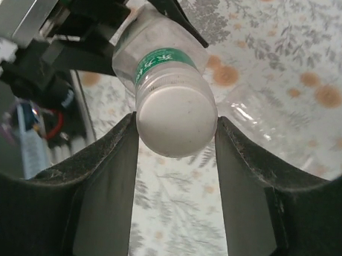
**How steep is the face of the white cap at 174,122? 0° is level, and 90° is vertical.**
52°

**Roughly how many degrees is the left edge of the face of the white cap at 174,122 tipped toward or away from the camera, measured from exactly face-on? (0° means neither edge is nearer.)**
1° toward

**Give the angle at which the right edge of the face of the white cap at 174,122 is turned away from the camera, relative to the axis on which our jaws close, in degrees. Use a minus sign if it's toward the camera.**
3

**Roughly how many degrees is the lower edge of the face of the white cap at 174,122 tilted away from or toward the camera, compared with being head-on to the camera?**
26° away

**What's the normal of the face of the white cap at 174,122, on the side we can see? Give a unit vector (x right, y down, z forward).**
(0.01, 0.46, -0.89)

